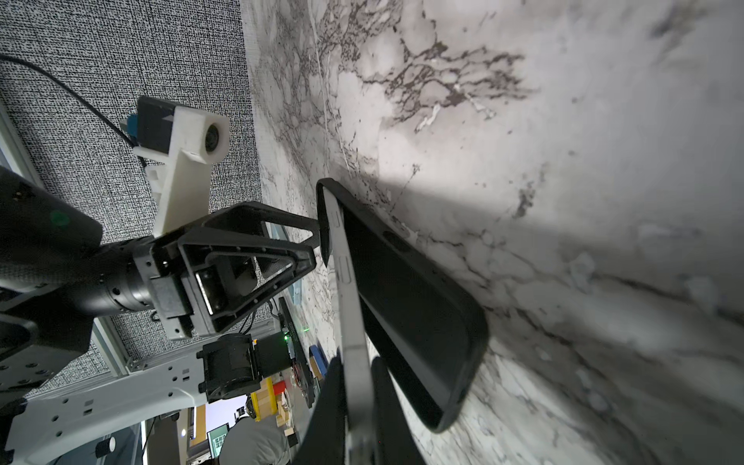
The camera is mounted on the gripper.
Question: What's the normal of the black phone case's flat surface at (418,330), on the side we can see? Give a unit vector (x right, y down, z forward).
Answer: x=-0.84, y=0.20, z=-0.51

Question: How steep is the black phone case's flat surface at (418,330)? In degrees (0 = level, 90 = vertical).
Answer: 2 degrees.

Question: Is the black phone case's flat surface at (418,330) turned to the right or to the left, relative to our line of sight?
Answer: Left.

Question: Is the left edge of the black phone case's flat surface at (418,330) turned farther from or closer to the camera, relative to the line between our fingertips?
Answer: Farther.

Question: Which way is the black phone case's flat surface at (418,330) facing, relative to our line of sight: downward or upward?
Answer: Down.

